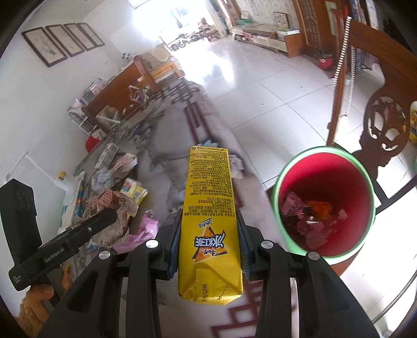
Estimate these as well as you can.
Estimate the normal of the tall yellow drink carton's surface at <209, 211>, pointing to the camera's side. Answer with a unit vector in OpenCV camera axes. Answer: [0.03, -0.71, -0.70]
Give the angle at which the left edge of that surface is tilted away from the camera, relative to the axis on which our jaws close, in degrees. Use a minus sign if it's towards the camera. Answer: -2
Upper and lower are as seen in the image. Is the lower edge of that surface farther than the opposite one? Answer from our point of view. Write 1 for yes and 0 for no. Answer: 0
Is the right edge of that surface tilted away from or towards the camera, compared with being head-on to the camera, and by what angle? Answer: Away from the camera by 2°
